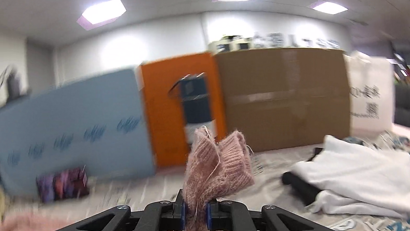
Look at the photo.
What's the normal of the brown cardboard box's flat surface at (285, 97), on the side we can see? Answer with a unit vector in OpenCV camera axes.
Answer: [-0.03, 0.13, -0.99]
